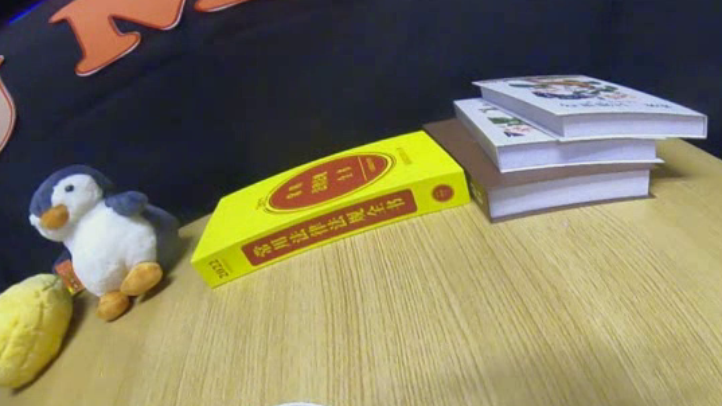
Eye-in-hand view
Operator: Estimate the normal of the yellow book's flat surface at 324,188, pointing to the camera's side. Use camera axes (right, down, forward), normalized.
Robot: [-0.33, -0.85, -0.42]
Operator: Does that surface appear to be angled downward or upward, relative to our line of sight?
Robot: Up
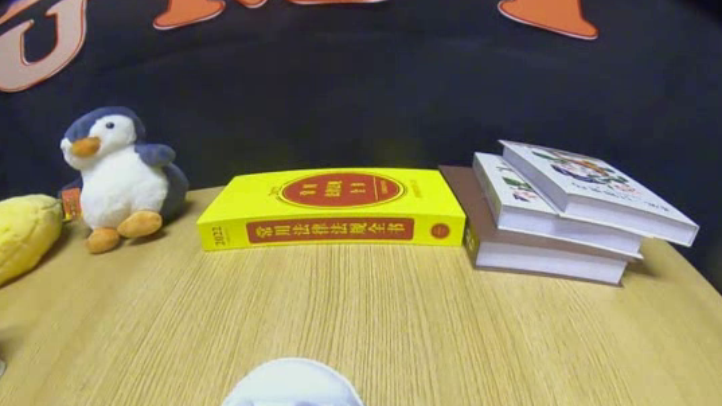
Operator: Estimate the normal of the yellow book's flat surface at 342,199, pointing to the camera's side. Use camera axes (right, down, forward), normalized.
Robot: [-0.02, -0.92, -0.38]
